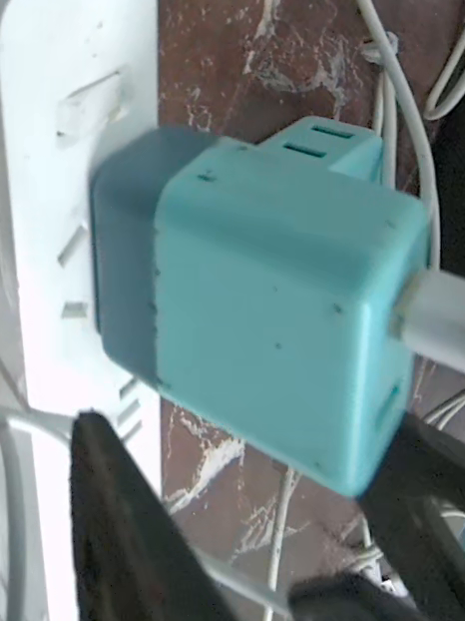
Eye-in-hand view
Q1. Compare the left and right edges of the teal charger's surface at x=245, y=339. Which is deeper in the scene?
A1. the left edge

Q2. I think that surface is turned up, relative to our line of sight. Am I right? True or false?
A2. false

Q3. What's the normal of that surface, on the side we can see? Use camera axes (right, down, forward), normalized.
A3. x=-0.45, y=0.52, z=-0.73

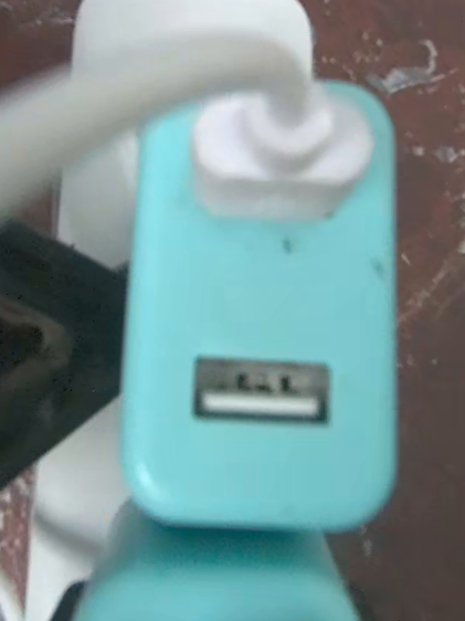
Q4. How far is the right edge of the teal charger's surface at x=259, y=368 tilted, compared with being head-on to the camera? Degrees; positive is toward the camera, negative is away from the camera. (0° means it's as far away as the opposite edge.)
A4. -5

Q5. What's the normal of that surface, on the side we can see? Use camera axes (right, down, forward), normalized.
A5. x=0.06, y=-0.06, z=-1.00

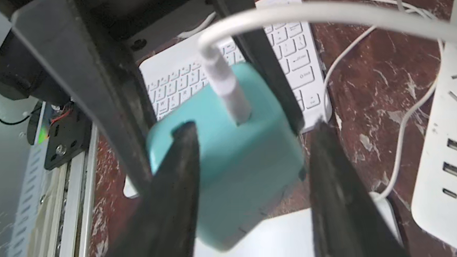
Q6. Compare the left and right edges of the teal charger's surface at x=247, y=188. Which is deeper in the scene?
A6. the right edge

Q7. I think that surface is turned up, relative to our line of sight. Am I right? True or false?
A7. false

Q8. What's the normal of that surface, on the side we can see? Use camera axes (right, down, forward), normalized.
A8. x=0.31, y=0.70, z=-0.64

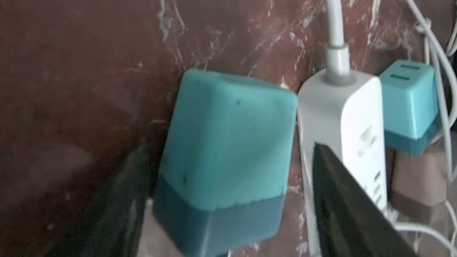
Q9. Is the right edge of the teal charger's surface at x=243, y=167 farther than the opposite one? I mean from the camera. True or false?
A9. true

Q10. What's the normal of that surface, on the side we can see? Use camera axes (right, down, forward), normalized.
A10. x=0.62, y=0.30, z=-0.72

